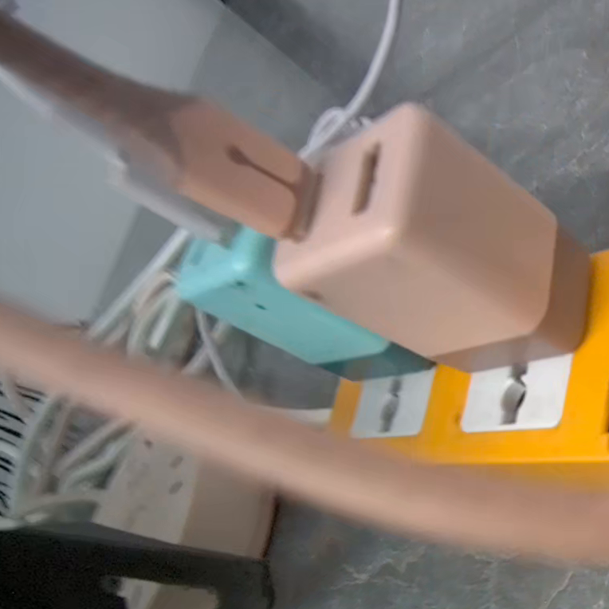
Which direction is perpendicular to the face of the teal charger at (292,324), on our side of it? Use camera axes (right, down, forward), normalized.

[-0.34, 0.86, -0.38]

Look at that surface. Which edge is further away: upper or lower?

The lower edge.

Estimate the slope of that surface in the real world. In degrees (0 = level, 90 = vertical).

86 deg.

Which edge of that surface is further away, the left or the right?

The left edge.

